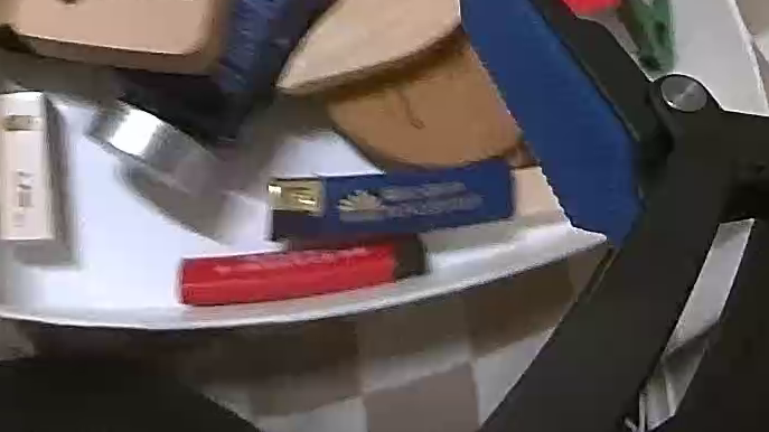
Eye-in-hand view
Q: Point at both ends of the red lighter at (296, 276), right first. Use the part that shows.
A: (415, 258) and (176, 283)
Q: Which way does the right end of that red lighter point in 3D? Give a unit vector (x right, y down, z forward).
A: x=0.98, y=-0.13, z=0.15
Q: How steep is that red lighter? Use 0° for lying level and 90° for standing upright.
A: 4°
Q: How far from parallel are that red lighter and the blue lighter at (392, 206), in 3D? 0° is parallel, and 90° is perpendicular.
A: 4°
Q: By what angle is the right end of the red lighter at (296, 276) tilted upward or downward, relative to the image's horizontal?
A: 6° up
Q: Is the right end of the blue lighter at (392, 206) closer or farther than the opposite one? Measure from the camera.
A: farther
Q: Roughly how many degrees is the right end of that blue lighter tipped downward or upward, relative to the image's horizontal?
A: 6° up
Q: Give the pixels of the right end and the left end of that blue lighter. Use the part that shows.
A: (515, 188) and (267, 214)
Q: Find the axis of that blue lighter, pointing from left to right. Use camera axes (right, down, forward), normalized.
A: x=0.98, y=-0.06, z=0.17
